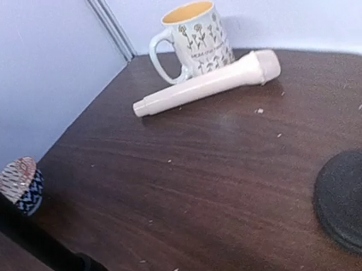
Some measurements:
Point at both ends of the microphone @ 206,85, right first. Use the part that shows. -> 278,61 and 134,112
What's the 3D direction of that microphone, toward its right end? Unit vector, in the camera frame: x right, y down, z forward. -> (0.92, -0.31, -0.24)
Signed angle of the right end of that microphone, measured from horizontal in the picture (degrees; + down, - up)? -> -19
